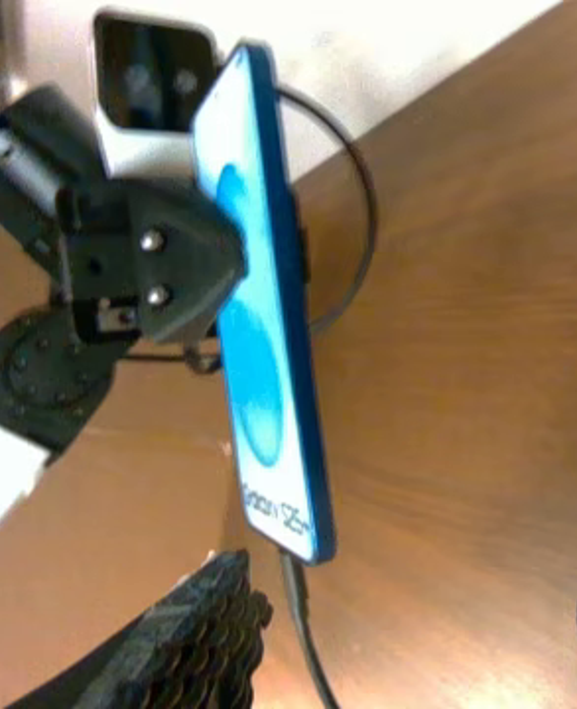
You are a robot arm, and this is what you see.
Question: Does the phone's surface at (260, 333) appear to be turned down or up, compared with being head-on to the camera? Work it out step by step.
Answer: Normal (right, down, forward): (-0.93, 0.13, -0.35)
Result: Down

